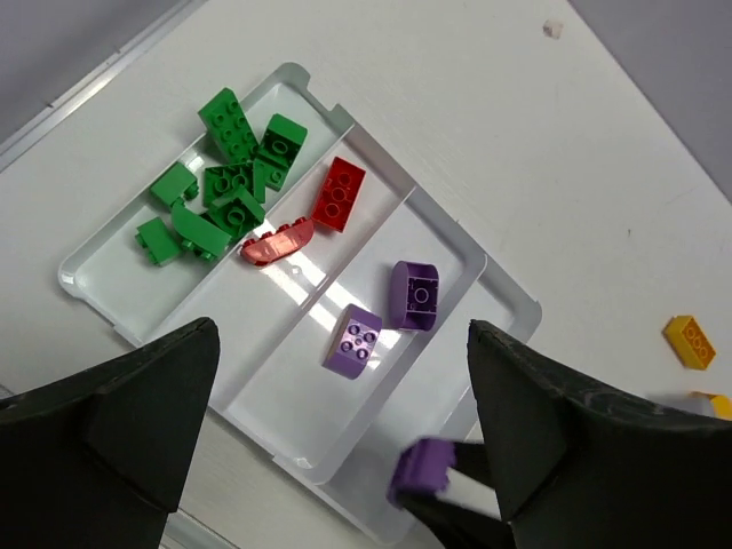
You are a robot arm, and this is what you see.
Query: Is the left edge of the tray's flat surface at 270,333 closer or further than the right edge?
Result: closer
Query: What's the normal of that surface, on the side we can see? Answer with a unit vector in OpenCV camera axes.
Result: x=0.35, y=-0.09, z=-0.93
